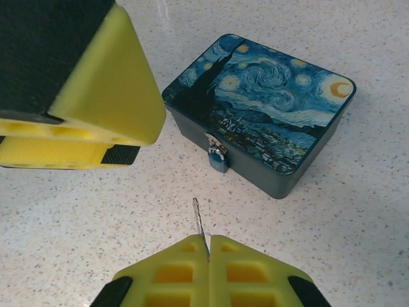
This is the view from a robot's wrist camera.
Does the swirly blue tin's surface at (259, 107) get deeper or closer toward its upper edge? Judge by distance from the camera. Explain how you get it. Normal (right, down, forward): [-0.20, -0.47, -0.86]
Result: Deeper.
